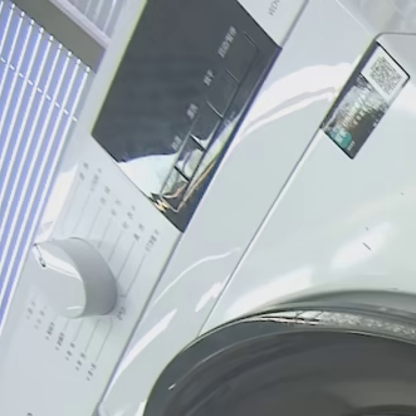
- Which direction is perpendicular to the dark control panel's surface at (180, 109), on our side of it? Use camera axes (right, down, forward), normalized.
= [-0.73, 0.16, -0.67]
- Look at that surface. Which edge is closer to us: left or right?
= the right edge
